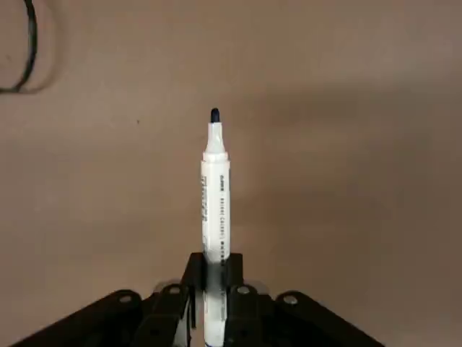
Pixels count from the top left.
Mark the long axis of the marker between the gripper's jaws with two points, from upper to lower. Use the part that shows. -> (x=216, y=108) and (x=215, y=346)
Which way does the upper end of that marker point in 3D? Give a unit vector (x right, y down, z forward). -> x=0.01, y=-1.00, z=-0.06
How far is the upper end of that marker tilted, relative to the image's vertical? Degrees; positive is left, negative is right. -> 0
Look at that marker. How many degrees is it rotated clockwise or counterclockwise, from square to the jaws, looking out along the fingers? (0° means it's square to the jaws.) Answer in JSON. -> {"direction": "clockwise", "degrees": 1}
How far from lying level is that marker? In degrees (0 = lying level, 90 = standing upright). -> 9 degrees
